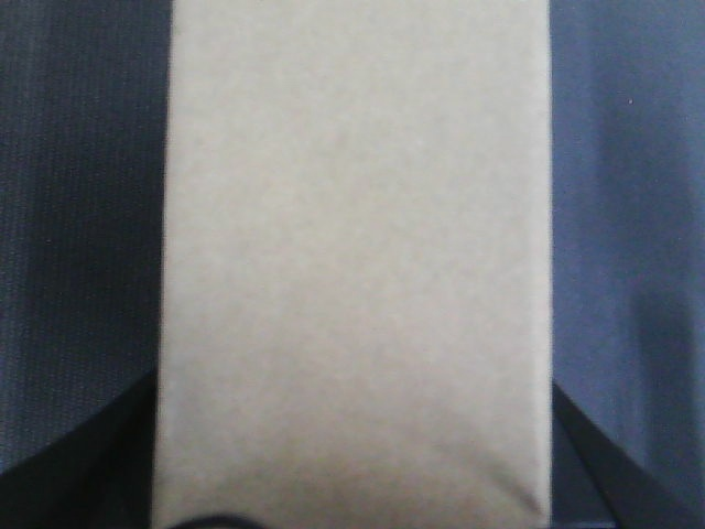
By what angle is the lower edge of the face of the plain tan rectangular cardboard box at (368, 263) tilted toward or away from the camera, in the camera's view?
4 degrees toward the camera.
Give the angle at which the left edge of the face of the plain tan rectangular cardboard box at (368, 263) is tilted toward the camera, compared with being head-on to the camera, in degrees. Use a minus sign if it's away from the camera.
2
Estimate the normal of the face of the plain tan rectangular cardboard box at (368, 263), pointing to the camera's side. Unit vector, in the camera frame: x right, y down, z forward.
(0.01, -0.06, -1.00)
